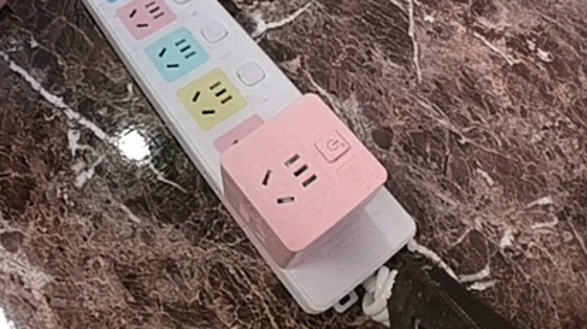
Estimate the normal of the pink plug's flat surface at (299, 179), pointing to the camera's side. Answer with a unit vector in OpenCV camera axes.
x=0.08, y=-0.33, z=-0.94

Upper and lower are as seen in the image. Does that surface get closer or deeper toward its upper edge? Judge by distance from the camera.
Deeper

